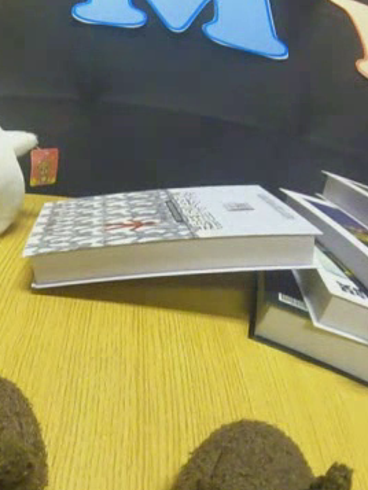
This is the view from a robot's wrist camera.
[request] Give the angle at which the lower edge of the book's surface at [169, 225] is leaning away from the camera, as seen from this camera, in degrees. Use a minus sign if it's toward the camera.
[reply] -69
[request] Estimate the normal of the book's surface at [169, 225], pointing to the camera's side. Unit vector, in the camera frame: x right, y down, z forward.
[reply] [-0.07, -0.91, -0.40]
